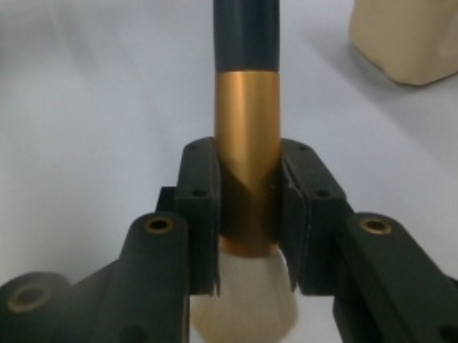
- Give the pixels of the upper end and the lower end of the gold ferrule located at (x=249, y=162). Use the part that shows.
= (x=247, y=71) and (x=251, y=255)
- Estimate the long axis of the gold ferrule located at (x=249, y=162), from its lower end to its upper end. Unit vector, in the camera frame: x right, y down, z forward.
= [-0.03, -0.95, -0.31]
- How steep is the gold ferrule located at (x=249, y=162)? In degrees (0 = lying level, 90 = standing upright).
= 52°.
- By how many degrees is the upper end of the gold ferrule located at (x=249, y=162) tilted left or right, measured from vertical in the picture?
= 1° left.
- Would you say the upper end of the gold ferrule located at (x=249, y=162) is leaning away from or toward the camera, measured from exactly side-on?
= Toward.
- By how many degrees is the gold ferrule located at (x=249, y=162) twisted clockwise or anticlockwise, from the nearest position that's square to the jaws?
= 3° anticlockwise.
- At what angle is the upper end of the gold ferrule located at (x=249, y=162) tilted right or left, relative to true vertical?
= 5° right.
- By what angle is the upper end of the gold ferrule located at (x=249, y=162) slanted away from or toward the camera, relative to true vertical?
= 38° away.
